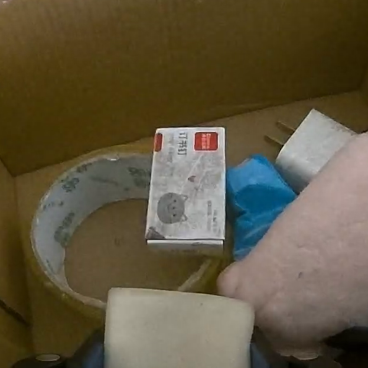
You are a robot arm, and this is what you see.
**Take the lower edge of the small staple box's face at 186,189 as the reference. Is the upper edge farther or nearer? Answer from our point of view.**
farther

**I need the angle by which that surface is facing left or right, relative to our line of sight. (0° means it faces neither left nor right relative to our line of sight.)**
left by 4°

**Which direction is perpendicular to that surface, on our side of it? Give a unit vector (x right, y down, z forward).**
[-0.07, -0.52, -0.85]

